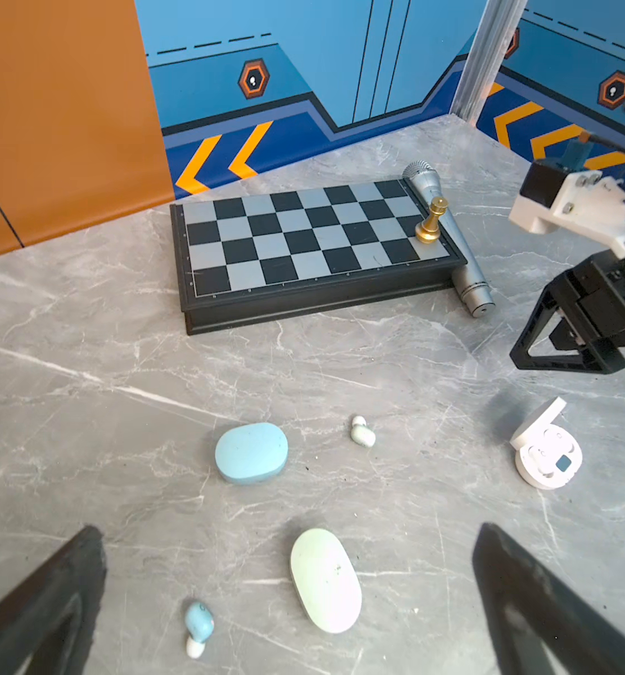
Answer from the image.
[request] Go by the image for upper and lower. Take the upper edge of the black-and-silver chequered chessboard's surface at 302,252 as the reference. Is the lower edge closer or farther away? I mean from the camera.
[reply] Closer.
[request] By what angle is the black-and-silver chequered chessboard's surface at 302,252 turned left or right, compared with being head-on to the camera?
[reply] Right by 6°.
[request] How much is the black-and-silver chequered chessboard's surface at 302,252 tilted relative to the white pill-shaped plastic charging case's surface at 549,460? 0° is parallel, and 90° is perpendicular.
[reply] 12°.
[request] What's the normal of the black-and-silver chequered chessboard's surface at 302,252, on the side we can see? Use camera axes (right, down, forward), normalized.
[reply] x=0.10, y=-0.58, z=-0.81
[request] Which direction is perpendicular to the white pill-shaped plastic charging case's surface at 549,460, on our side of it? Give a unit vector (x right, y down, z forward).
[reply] x=0.18, y=-0.40, z=-0.90
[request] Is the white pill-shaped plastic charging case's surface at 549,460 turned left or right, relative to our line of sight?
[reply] Right.
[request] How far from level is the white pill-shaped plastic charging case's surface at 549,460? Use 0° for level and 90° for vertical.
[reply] 13°.
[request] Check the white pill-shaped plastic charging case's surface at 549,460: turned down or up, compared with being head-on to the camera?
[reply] Up.
